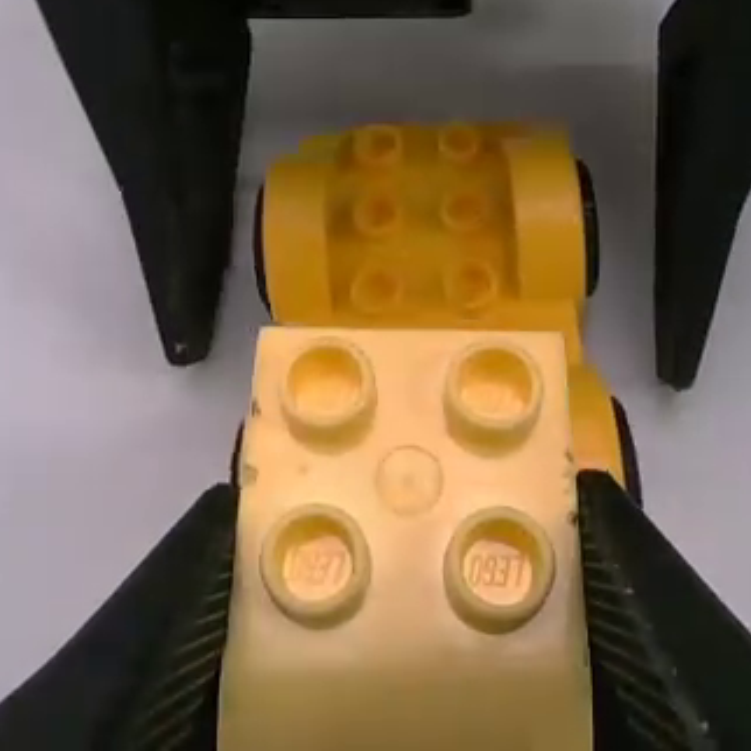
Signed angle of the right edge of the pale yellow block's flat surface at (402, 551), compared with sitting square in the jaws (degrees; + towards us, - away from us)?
1
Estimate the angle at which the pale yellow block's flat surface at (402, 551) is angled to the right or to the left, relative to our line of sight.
left by 1 degree
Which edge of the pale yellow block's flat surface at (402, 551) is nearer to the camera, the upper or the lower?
lower
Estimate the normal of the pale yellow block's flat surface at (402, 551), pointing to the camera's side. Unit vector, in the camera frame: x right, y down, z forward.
[-0.04, -0.36, -0.93]
